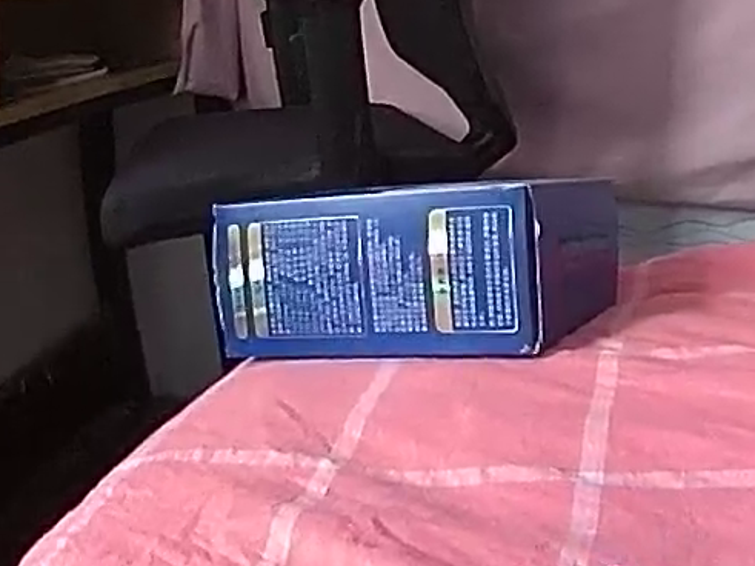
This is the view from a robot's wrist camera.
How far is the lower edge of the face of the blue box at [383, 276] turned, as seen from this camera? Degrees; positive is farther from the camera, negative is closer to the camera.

9

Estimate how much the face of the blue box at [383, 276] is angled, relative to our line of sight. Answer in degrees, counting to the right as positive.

-29

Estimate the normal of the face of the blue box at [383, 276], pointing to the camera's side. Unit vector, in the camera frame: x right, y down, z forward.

x=-0.48, y=0.15, z=-0.86

